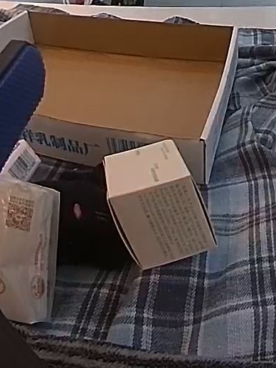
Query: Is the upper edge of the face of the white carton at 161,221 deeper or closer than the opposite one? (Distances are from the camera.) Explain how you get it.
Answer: Normal (right, down, forward): [0.06, 0.47, -0.88]
Result: closer
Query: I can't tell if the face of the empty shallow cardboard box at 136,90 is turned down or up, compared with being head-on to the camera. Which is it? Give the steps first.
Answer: Normal (right, down, forward): [-0.11, -0.72, -0.69]
Result: up
